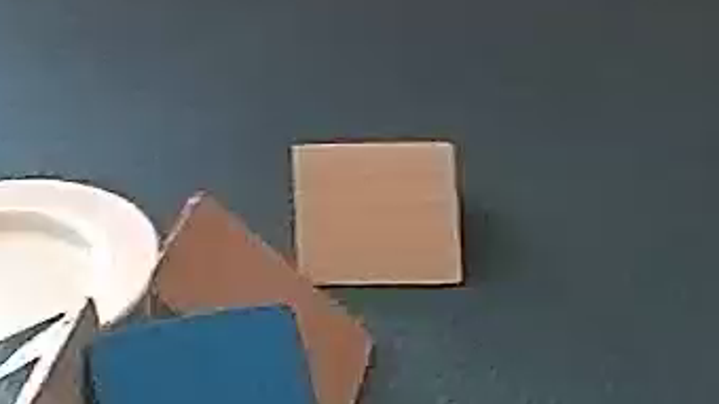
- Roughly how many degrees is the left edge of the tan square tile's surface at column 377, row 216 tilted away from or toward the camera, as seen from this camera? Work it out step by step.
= Normal (right, down, forward): x=-0.08, y=-0.24, z=-0.97
Result: away by 4 degrees
